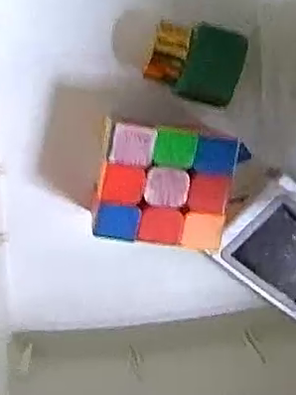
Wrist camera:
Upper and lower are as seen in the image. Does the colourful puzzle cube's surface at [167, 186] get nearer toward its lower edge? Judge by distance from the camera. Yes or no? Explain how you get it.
Normal (right, down, forward): [0.11, 0.20, -0.97]
Result: No
